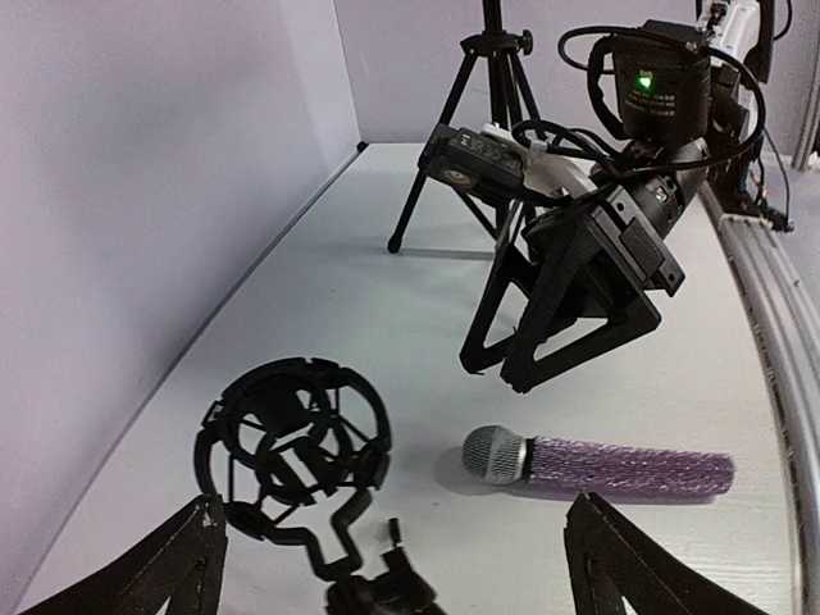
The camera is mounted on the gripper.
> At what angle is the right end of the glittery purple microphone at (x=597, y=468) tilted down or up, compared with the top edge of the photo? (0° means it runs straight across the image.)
6 degrees down
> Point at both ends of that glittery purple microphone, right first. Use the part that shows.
(x=733, y=477) and (x=462, y=451)
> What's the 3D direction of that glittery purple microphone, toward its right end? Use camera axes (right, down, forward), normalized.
x=0.97, y=0.12, z=-0.23
